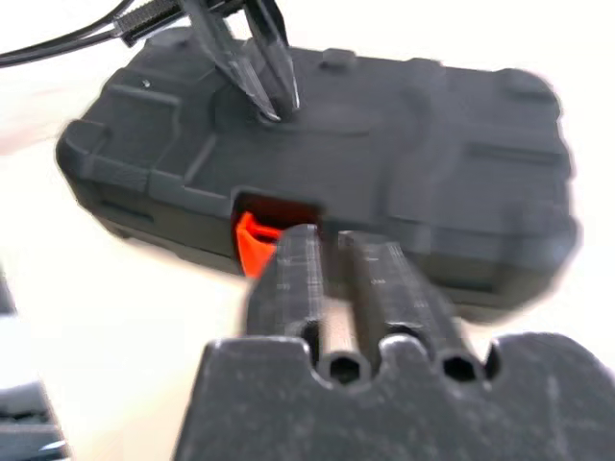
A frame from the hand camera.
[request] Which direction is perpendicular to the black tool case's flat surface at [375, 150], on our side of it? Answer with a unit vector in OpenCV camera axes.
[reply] (-0.03, -0.56, -0.83)
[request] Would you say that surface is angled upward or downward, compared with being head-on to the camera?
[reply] up
